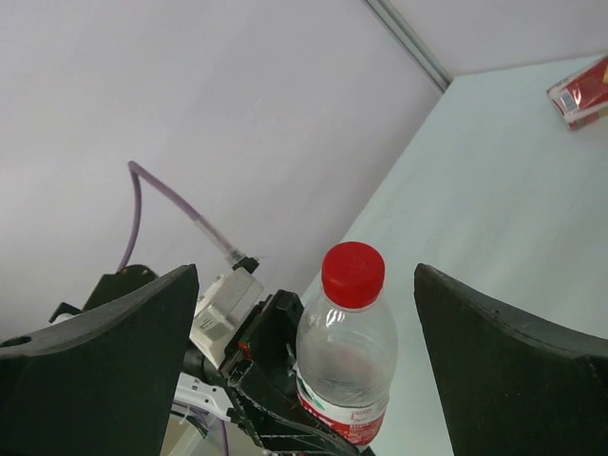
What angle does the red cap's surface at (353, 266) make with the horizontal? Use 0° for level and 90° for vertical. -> 40 degrees.
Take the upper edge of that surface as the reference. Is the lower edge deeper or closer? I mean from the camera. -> Closer.
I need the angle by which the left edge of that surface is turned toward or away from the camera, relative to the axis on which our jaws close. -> 8 degrees away from the camera.
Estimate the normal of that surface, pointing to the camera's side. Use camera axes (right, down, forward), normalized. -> [-0.15, -0.68, -0.71]
